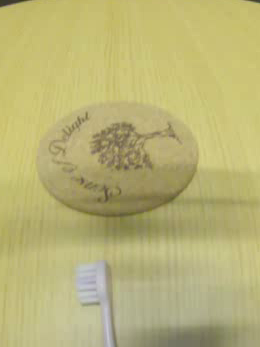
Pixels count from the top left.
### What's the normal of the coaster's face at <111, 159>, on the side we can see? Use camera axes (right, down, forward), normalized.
(-0.02, -0.56, -0.83)

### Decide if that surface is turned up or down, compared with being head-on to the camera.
Up

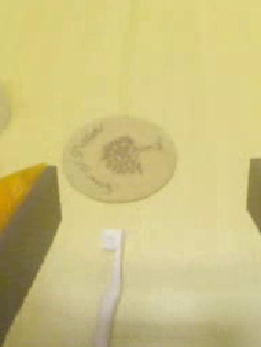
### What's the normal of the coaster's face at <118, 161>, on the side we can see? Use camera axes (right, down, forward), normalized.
(-0.05, -0.40, -0.91)

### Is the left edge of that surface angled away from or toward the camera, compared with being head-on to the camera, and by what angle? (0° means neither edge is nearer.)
Away by 5 degrees

